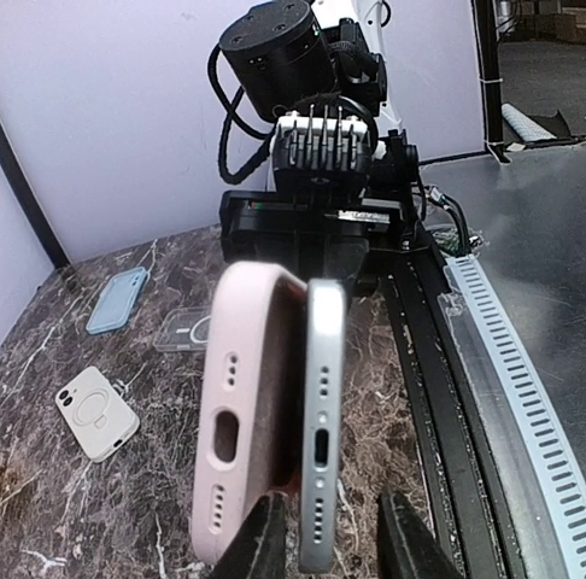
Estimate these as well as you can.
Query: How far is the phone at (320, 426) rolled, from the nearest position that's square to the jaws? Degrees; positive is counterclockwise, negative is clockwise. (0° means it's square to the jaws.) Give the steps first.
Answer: Ends: upper (326, 280); lower (314, 572)
Axis, lower to upper (right, down, forward): x=0.05, y=-0.99, z=0.16
Fingers: x=0.07, y=-0.40, z=0.91
Result: -4
